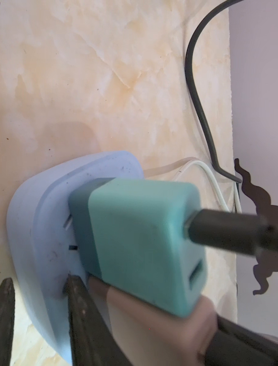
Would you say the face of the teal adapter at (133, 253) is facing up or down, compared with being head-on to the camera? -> Down.
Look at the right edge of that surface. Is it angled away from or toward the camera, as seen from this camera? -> Toward the camera.
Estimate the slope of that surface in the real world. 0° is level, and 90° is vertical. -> 85 degrees.
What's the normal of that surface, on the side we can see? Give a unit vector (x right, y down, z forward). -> (-0.39, 0.31, -0.87)
